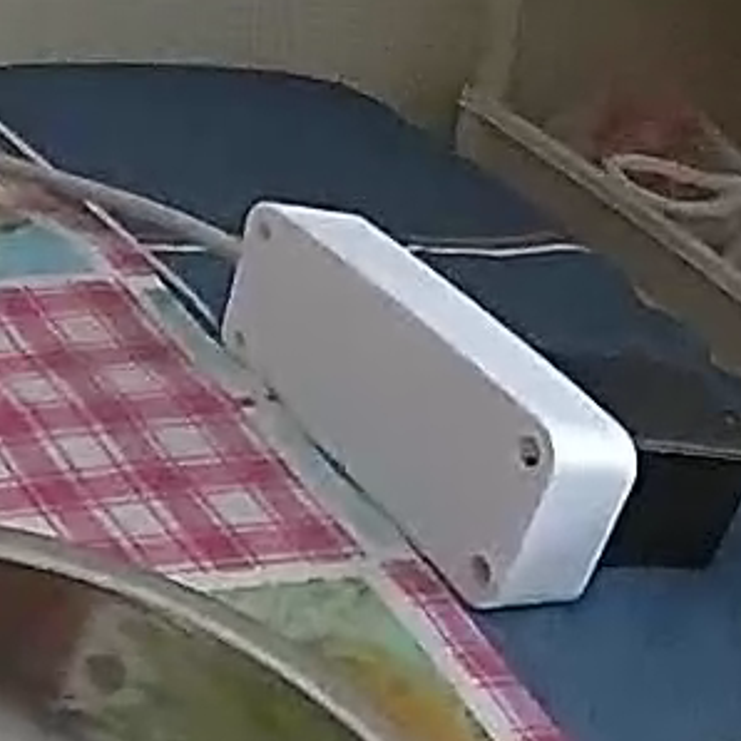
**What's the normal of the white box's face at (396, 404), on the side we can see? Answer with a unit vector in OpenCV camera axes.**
[-0.75, -0.02, -0.66]

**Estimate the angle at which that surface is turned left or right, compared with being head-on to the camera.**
47° left.

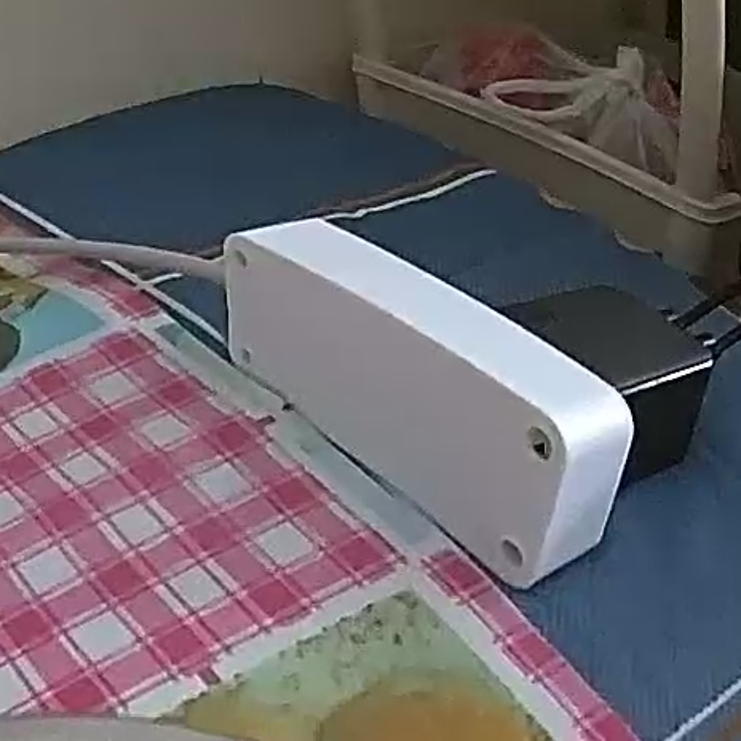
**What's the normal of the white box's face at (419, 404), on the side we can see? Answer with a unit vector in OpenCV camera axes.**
[-0.71, 0.26, -0.65]

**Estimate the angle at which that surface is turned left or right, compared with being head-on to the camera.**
45° left.

